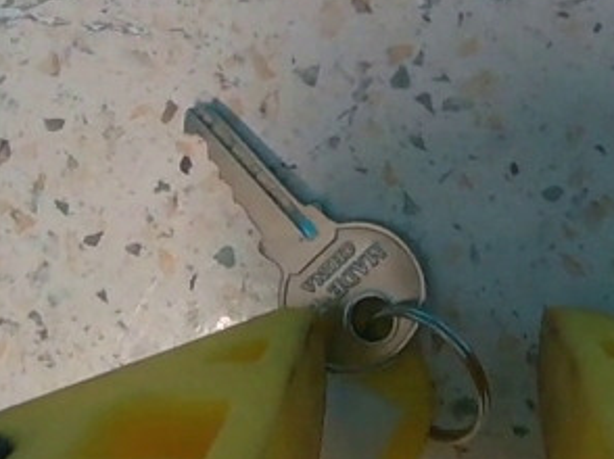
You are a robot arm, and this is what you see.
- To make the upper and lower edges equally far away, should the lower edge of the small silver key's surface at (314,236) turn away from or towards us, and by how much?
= turn it 9° towards us
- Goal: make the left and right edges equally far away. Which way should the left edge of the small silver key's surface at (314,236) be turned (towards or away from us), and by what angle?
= turn it 19° towards us
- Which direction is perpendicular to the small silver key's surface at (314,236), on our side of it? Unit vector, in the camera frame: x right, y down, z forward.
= [-0.33, 0.15, -0.93]
